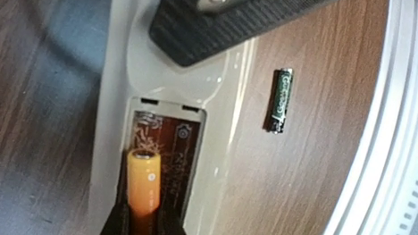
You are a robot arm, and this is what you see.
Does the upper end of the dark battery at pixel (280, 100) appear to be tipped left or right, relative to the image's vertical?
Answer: right
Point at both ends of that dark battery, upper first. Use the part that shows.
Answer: (285, 68) and (274, 133)
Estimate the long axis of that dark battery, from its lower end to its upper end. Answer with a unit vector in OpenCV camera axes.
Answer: (0.21, -0.98, 0.05)
